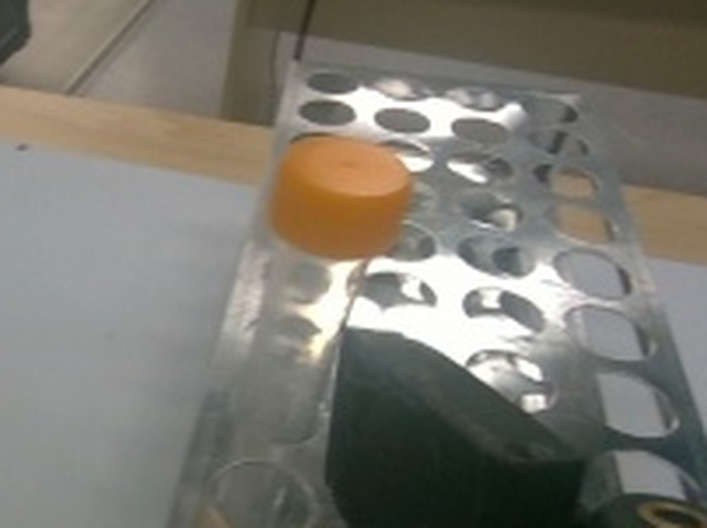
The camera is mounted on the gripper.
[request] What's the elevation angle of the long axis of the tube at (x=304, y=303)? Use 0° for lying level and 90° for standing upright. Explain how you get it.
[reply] Ends: lower (x=263, y=456); upper (x=348, y=138)
Axis, upper to lower (right, down, forward): (-0.22, 0.80, 0.56)
Up: (0.23, -0.80, -0.56)
Result: 89 deg
